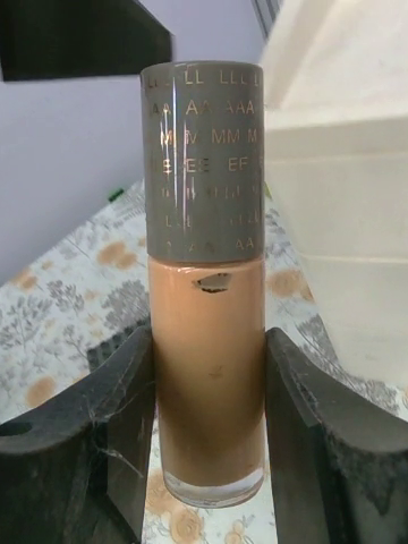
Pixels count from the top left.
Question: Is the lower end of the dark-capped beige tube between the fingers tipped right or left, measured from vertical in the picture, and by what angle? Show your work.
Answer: Ends: lower (206, 507); upper (207, 61)
Result: 0 degrees

